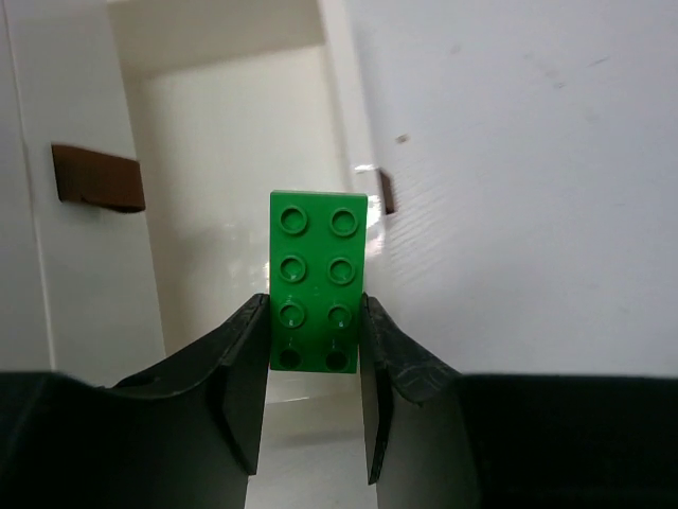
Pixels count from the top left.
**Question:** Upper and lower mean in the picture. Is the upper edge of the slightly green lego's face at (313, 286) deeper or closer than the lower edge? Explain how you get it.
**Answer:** Normal (right, down, forward): (0.02, 0.16, -0.99)
Result: closer

